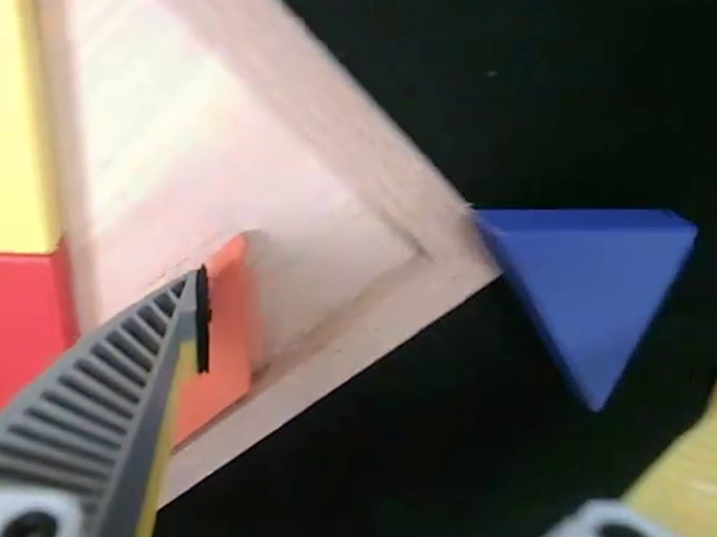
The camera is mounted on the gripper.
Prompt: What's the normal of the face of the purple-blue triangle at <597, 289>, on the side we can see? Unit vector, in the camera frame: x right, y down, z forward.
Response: (0.18, 0.55, -0.81)

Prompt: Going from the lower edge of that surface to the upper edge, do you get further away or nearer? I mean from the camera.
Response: nearer

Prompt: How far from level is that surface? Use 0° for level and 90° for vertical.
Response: 2 degrees

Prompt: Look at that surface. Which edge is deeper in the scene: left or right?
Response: the right edge

